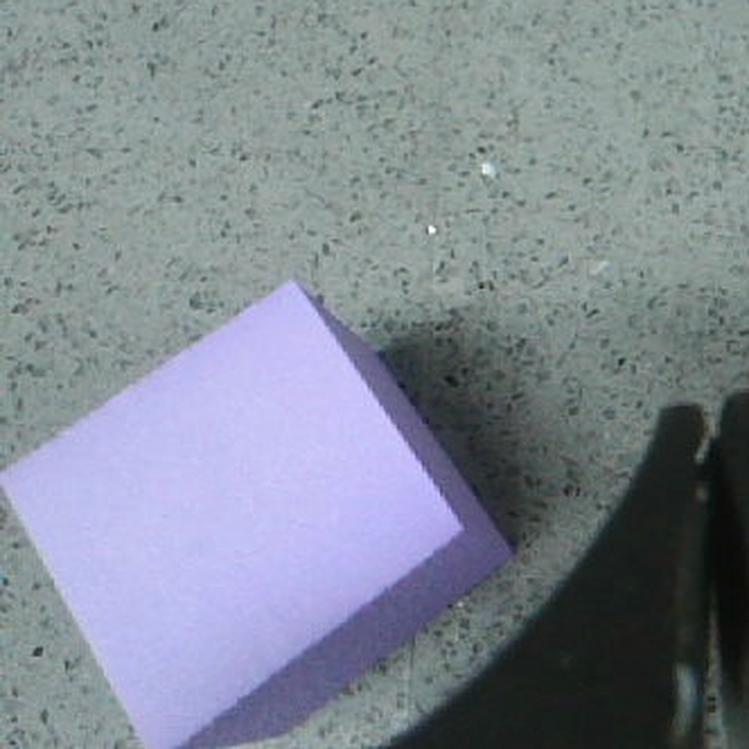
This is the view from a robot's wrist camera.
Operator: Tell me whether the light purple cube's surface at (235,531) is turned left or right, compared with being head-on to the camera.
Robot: left
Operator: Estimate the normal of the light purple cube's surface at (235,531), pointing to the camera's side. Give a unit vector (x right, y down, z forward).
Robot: x=-0.25, y=-0.21, z=-0.95
